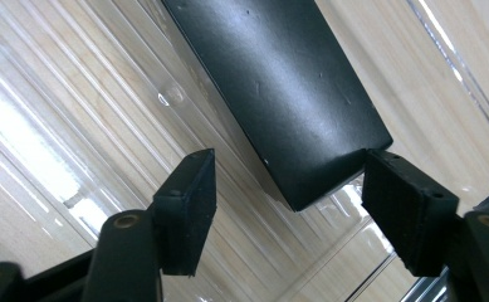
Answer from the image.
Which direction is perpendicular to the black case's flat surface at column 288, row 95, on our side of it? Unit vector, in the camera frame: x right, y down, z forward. (0.13, -0.02, -0.99)
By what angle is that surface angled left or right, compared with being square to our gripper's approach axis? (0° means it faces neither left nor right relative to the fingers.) 12 deg right
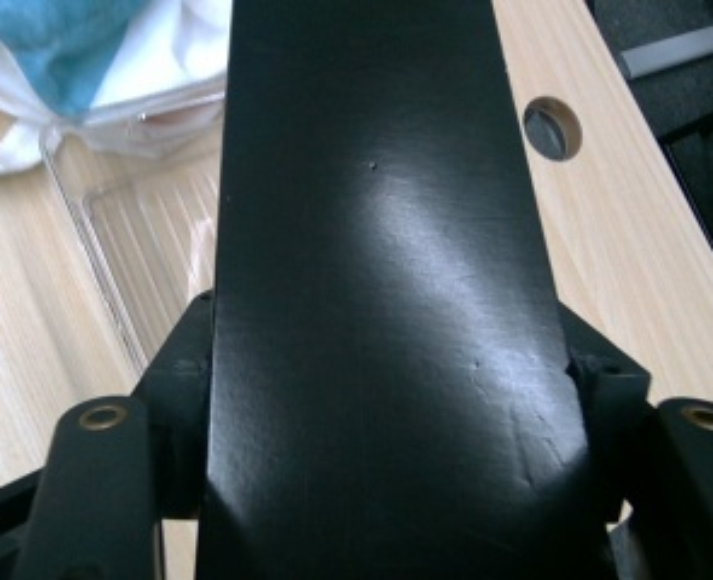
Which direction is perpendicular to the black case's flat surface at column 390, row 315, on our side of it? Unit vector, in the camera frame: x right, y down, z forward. (0.07, -0.37, -0.93)
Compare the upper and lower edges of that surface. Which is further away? the upper edge
